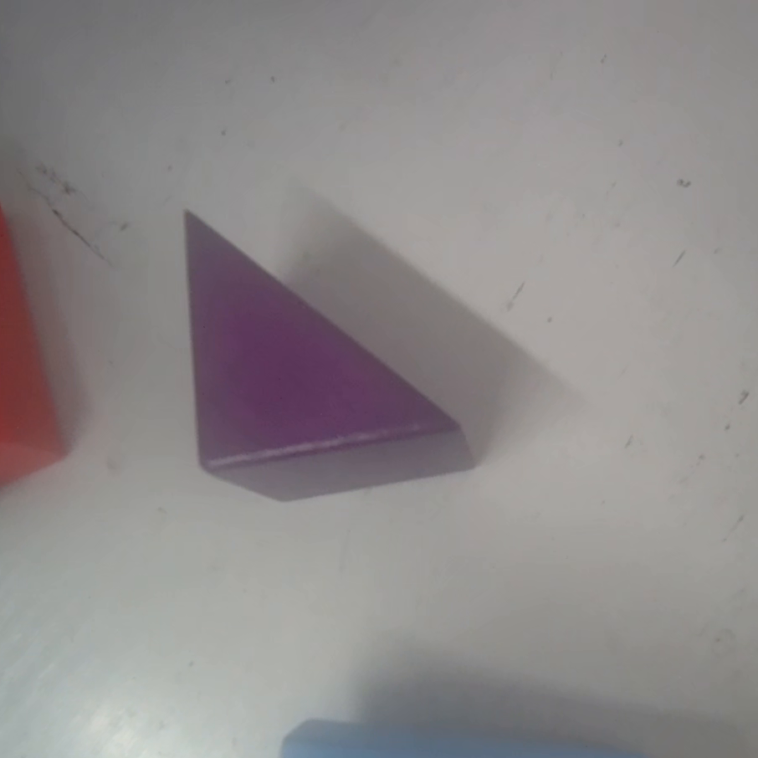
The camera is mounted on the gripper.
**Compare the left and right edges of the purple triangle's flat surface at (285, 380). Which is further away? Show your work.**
Normal (right, down, forward): (-0.12, -0.33, -0.94)
Result: the left edge

